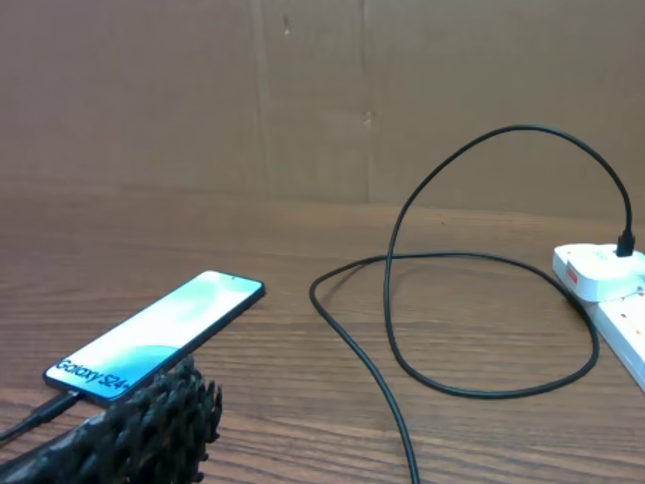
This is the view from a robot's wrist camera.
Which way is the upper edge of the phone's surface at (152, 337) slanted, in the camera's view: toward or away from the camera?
Away.

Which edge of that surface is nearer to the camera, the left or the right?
Right.

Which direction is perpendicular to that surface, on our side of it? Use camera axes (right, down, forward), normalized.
[-0.11, -0.88, -0.46]

